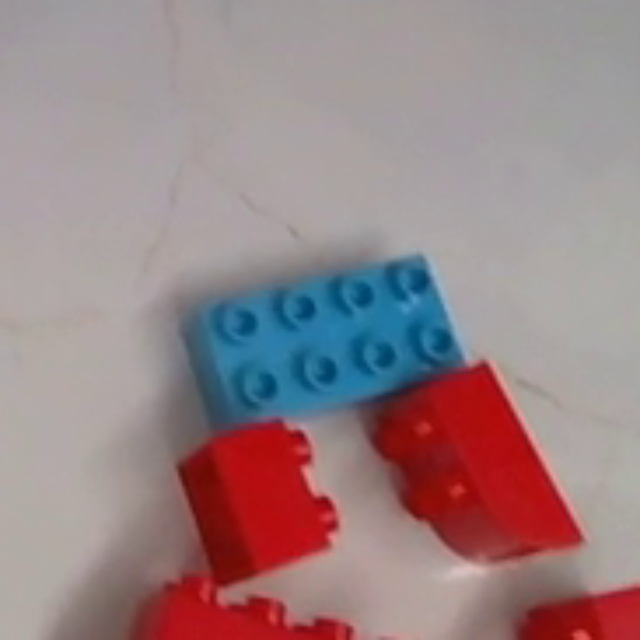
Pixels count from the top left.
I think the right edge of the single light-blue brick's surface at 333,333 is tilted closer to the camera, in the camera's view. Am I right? No
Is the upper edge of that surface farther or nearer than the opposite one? Farther
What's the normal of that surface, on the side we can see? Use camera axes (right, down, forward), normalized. (0.33, -0.30, -0.90)
